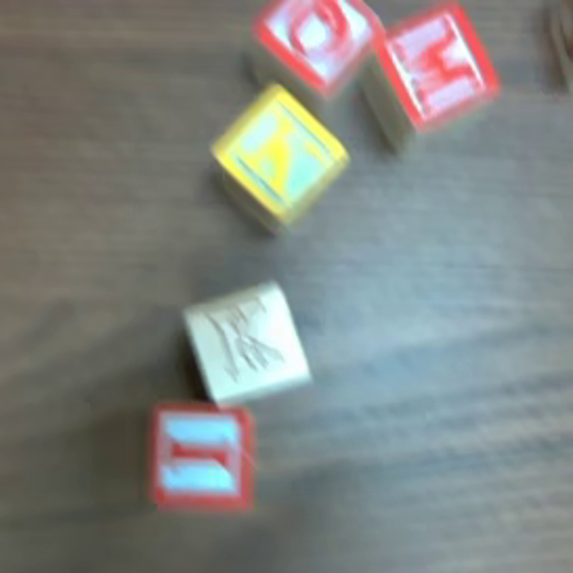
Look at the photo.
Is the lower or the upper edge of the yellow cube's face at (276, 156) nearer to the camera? lower
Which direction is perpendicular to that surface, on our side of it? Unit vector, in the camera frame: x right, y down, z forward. x=0.01, y=-0.11, z=-0.99
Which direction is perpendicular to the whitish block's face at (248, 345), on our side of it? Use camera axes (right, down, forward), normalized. x=0.04, y=-0.18, z=-0.98
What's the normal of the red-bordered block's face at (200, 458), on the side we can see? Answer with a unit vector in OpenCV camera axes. x=0.02, y=-0.14, z=-0.99
